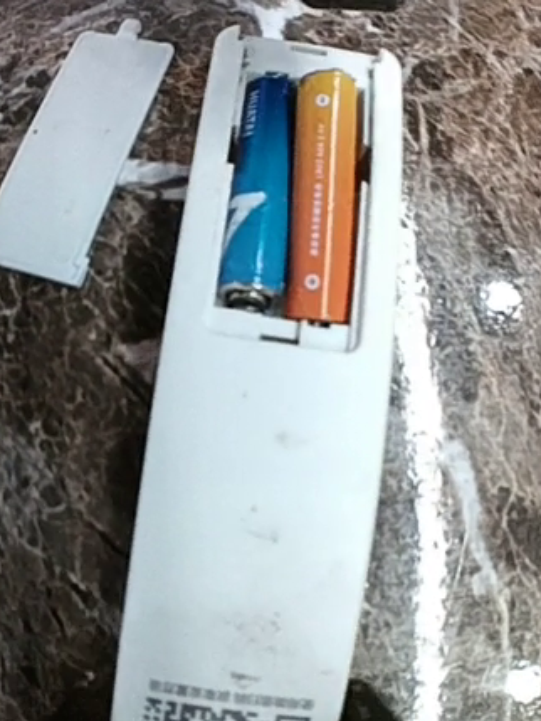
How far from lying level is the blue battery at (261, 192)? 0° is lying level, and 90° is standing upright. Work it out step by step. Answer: Ends: lower (251, 310); upper (270, 73)
Axis, upper to lower (right, down, forward): x=-0.08, y=0.98, z=-0.19
Up: x=0.08, y=-0.19, z=-0.98
Result: 0 degrees
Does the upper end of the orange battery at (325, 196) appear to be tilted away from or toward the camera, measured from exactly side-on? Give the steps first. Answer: Ends: upper (329, 70); lower (317, 321)
Axis, lower to upper (right, down, forward): x=0.09, y=-0.99, z=0.14
Result: away
